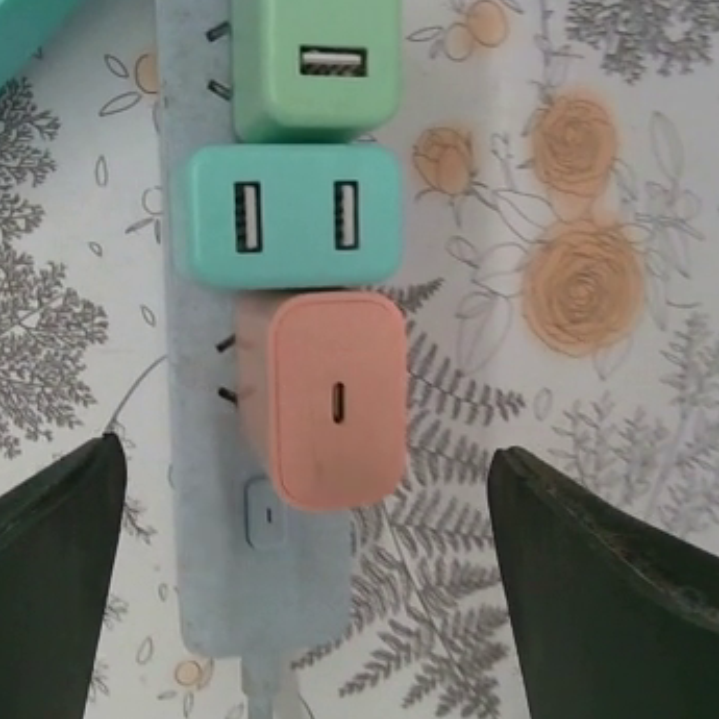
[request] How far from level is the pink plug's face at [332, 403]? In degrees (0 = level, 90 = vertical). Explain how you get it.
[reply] Normal (right, down, forward): [0.30, 0.15, -0.94]
Up: [0.28, 0.15, -0.95]
Result: 1 degree
